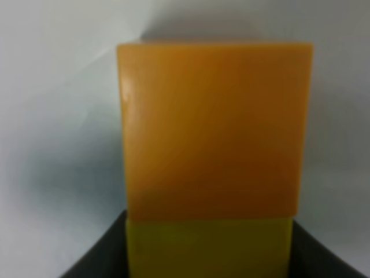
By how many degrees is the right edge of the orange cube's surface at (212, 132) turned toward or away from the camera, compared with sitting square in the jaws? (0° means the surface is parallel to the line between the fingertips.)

Away from the camera by 1°.

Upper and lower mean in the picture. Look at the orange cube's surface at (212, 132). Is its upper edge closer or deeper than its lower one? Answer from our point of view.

Closer.

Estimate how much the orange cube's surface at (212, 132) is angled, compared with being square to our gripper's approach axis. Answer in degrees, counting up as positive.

5

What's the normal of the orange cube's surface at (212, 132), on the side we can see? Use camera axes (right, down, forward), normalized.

x=0.05, y=0.30, z=-0.95

